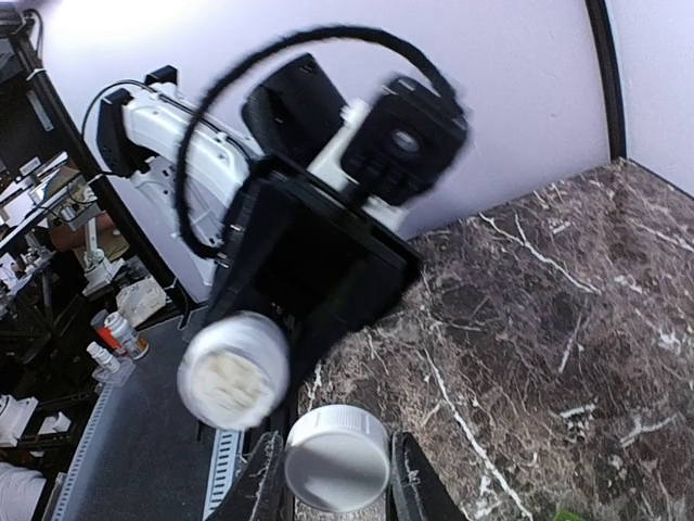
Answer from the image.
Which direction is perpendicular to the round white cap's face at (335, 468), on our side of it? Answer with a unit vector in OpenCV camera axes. x=0.01, y=0.06, z=-1.00
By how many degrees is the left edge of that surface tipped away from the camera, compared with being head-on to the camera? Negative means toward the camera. 2
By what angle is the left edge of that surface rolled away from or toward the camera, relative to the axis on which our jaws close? 1 deg away from the camera
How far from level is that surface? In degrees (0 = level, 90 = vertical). 62 deg
